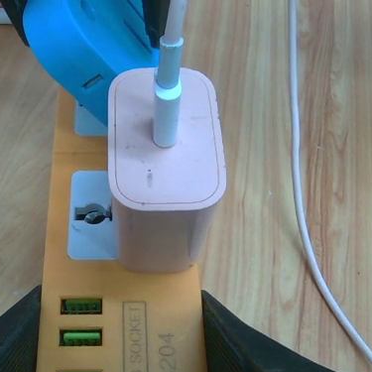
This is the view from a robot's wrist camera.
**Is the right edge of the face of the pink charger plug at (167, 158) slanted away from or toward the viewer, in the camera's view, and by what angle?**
4 deg away

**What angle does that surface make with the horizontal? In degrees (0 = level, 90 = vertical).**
8 deg

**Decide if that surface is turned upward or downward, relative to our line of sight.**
up

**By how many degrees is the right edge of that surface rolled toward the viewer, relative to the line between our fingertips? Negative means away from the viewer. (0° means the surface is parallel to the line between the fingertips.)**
2

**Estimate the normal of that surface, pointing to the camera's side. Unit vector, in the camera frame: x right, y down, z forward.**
x=0.09, y=-0.48, z=-0.87

